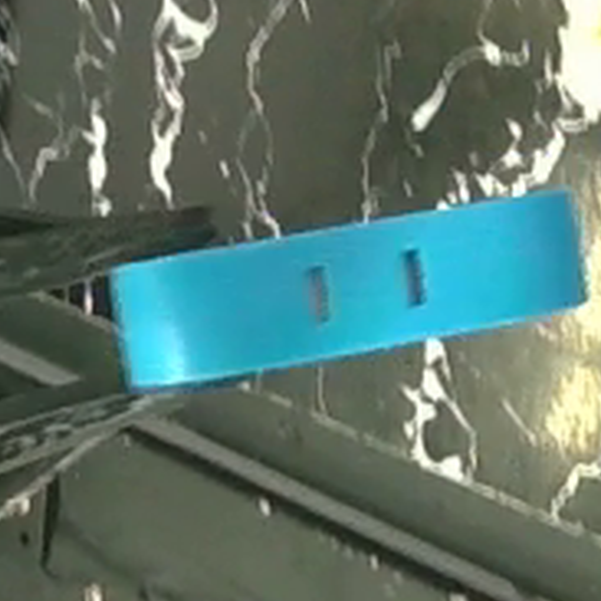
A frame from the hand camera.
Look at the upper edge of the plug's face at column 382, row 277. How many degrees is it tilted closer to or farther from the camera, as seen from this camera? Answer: 9 degrees closer to the camera
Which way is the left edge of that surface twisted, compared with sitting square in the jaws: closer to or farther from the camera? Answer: closer to the camera
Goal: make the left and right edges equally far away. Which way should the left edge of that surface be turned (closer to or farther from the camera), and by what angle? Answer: turn it 12 degrees farther from the camera
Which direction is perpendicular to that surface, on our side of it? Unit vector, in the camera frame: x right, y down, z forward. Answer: [0.15, 0.17, -0.97]
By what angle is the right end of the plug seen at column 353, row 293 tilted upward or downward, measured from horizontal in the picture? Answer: 12 degrees upward
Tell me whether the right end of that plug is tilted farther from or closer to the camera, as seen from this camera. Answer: farther from the camera
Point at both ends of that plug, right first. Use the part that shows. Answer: column 587, row 244 and column 117, row 342
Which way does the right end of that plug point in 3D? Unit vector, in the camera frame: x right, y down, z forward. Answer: [0.98, -0.20, 0.10]
